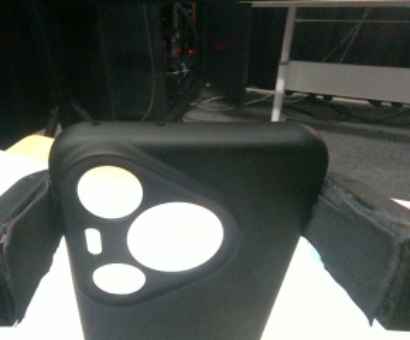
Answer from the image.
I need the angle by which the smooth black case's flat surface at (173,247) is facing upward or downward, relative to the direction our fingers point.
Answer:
6° downward.
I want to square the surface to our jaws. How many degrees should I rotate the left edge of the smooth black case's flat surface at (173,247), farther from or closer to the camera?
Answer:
Turn it 1° farther from the camera.
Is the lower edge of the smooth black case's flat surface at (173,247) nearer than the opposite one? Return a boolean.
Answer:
False
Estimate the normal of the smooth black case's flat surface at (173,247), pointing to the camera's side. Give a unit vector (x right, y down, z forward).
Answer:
x=0.17, y=0.40, z=-0.90
